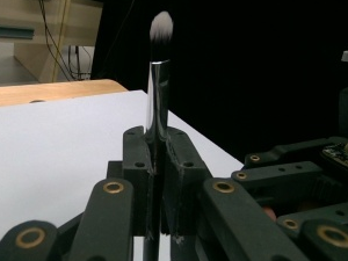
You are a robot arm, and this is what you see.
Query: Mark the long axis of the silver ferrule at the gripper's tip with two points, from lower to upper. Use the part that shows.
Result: <155, 172> and <160, 60>
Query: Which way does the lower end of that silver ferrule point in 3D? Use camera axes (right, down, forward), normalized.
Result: [-0.05, 0.98, 0.19]
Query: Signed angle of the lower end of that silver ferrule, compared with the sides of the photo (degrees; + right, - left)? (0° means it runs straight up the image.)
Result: -2
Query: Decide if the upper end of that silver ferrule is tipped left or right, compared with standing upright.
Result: left
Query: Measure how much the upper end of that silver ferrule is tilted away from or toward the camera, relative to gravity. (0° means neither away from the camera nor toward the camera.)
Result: 17 degrees away
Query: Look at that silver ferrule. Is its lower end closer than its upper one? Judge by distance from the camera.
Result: no
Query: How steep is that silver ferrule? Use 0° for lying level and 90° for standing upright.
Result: 63 degrees
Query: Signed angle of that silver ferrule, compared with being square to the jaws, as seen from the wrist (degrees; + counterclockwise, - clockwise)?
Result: -1
